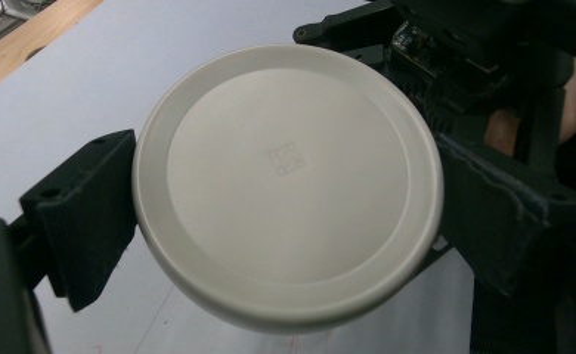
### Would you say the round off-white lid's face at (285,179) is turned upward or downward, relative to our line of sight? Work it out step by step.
Normal (right, down, forward): x=0.05, y=-0.36, z=-0.93
Result: Upward.

